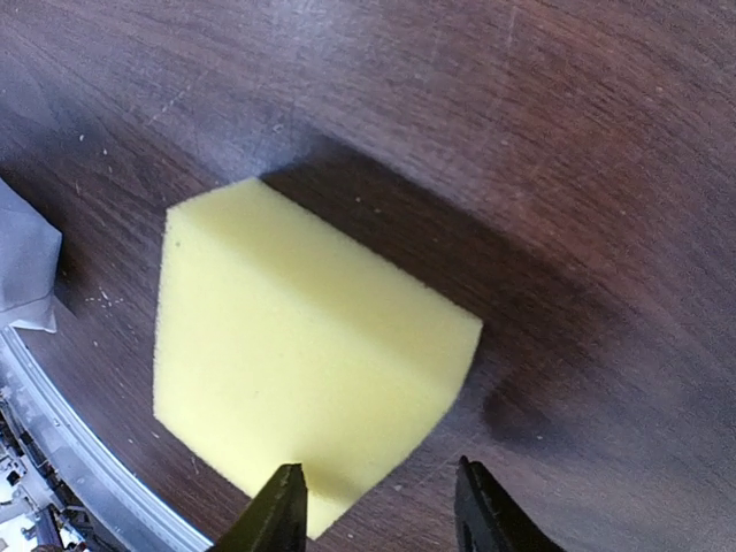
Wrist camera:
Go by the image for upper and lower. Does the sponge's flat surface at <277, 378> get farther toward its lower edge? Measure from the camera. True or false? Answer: true
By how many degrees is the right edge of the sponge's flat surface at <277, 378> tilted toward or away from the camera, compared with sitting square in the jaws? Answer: toward the camera by 22 degrees
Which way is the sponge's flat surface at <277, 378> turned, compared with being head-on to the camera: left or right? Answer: left
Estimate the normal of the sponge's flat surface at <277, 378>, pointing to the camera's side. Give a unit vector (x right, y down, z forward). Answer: [-0.39, 0.34, -0.86]
